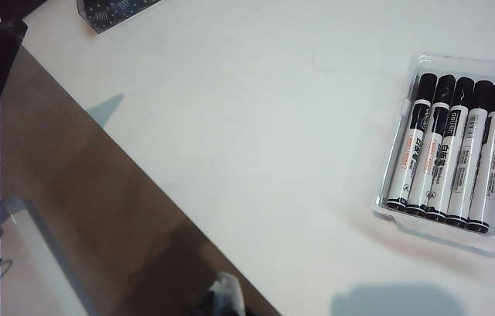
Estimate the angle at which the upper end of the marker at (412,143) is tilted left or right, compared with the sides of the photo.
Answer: Right by 15 degrees.
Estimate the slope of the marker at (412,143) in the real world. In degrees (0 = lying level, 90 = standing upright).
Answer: 1 degree.
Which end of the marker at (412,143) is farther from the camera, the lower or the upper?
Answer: Upper.
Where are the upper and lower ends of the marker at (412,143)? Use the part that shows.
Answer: (430,73) and (394,208)
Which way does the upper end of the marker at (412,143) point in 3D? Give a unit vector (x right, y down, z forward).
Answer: [0.37, -0.88, 0.30]
